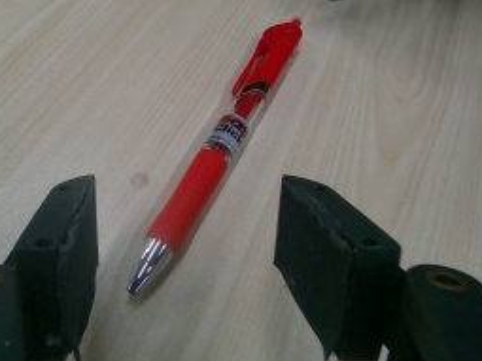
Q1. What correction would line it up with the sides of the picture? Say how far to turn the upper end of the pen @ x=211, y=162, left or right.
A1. turn it 30 deg left

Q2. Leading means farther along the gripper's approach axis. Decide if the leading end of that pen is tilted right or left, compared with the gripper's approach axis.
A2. right

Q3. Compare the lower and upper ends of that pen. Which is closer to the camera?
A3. lower

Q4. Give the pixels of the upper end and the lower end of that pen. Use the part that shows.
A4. x=293, y=17 and x=134, y=295

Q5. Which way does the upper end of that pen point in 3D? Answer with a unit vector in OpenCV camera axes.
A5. [0.35, -0.72, 0.60]

